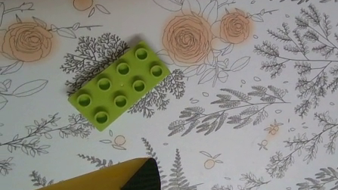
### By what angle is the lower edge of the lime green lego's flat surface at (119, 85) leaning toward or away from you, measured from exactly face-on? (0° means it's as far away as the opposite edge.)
5° away from me

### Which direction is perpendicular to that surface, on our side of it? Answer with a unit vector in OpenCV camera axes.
x=0.15, y=0.11, z=-0.98

